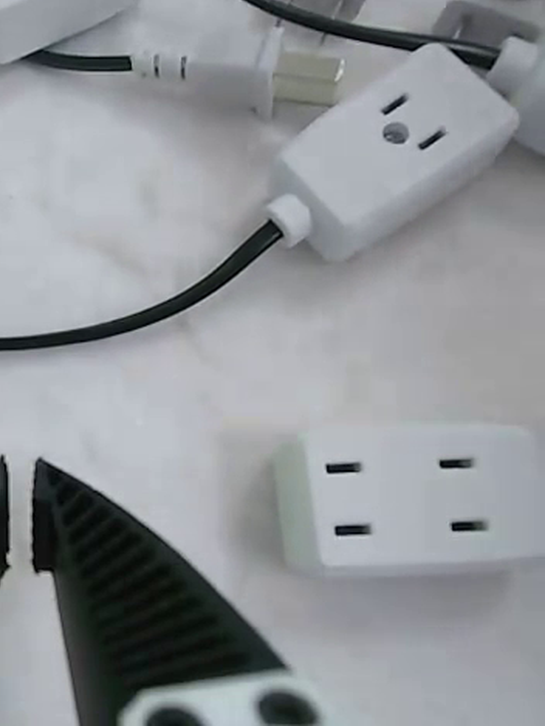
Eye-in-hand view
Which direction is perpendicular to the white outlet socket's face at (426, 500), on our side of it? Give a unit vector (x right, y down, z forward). [0.14, -0.29, -0.95]
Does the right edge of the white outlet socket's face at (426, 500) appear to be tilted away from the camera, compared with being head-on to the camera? yes
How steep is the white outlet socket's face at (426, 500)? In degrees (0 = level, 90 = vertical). 2 degrees
